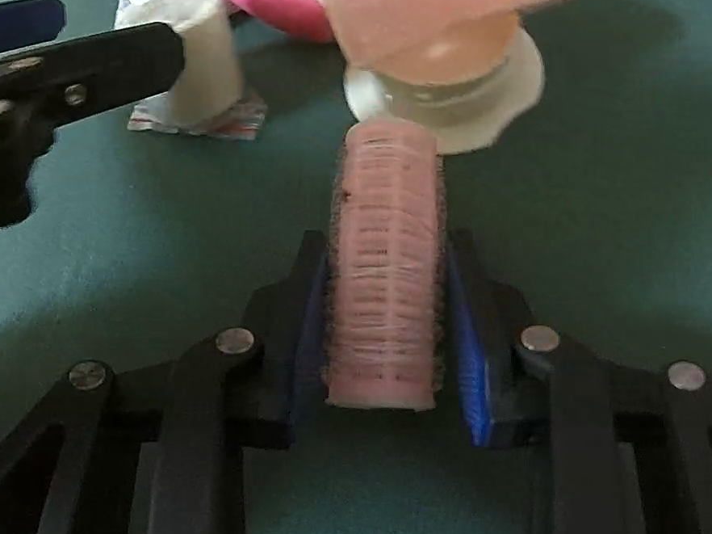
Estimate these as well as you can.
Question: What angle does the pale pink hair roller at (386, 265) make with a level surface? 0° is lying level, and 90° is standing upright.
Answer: 2°

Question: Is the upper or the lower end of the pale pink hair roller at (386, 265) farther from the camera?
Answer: Upper

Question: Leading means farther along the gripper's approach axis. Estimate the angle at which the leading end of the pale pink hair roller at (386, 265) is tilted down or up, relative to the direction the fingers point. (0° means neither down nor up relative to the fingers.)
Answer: Up by 41°

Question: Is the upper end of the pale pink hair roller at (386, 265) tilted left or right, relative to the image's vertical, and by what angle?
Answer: Right by 2°

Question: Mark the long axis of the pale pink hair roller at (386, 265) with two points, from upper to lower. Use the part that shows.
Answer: (390, 118) and (382, 411)

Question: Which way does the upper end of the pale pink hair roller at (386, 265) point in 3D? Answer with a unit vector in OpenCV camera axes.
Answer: x=0.05, y=-0.96, z=0.29

